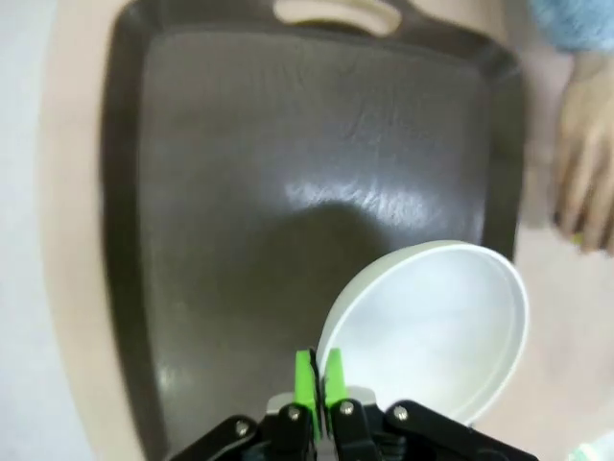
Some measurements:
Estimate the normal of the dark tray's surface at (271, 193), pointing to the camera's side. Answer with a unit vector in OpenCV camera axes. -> x=0.17, y=0.18, z=-0.97
